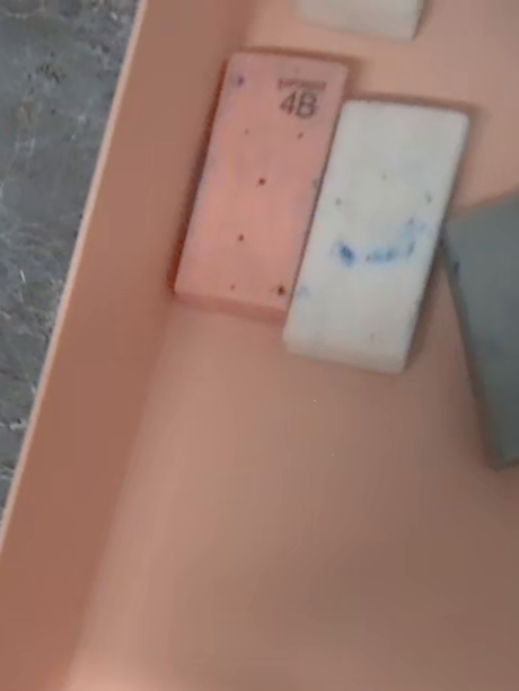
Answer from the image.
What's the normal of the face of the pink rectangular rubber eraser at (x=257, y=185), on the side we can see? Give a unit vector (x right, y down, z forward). [-0.06, -0.29, -0.96]
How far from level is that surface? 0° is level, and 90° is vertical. 2 degrees.
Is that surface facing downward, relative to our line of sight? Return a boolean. False
